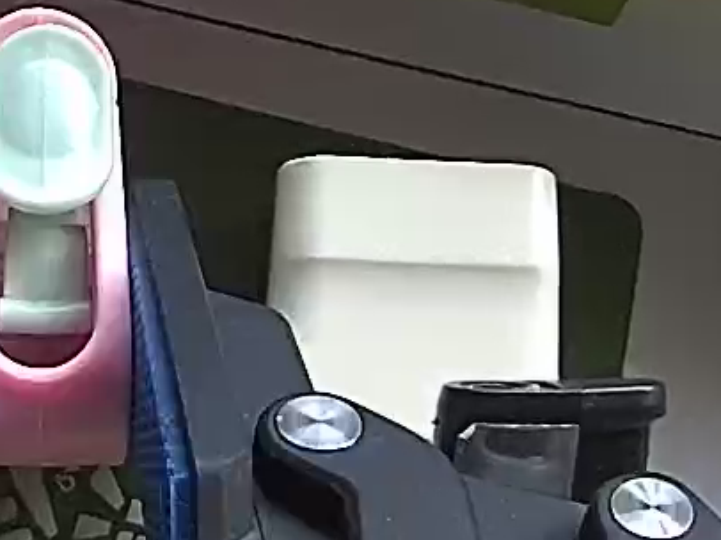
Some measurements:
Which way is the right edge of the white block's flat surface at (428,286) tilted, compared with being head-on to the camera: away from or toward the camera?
away
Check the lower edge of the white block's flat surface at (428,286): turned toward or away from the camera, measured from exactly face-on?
toward
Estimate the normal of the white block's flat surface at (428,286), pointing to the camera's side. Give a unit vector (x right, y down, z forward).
(0.17, -0.25, -0.95)
